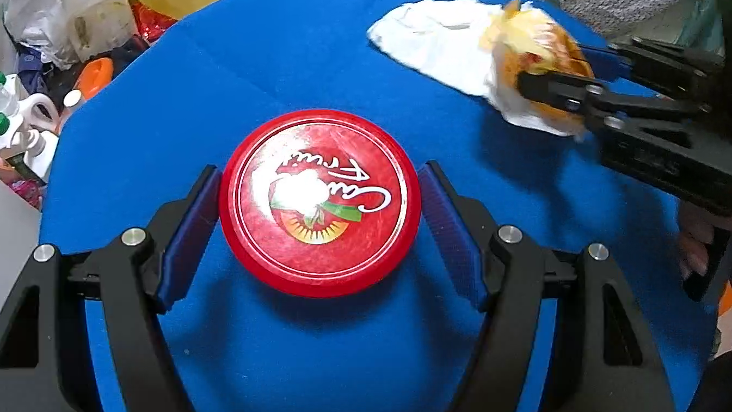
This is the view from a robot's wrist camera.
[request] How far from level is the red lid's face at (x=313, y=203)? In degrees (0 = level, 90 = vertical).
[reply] 7°
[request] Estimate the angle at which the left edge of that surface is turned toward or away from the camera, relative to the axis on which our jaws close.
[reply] 1° away from the camera
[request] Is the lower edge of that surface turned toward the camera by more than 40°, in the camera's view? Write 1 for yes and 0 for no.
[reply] 0
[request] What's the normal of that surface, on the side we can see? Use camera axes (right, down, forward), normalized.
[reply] (0.13, -0.26, -0.96)
